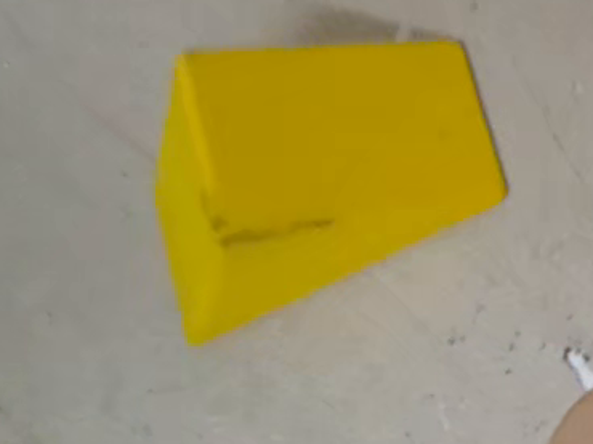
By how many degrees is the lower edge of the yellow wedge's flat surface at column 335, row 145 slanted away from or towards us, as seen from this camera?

towards us by 25 degrees

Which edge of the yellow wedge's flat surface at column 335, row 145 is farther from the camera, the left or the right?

the right edge

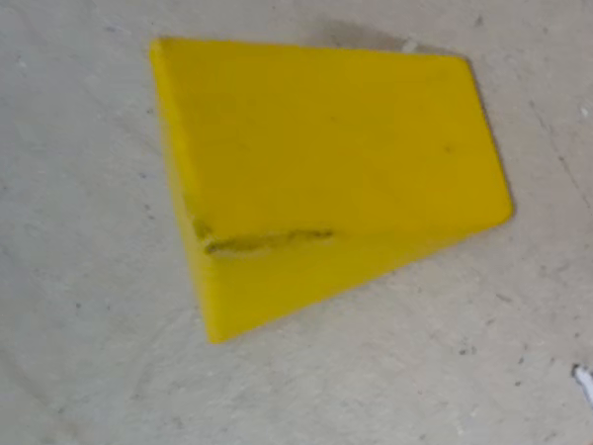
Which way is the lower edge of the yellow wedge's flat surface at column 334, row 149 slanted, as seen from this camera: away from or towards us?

towards us

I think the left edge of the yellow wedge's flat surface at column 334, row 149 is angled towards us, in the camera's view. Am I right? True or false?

true

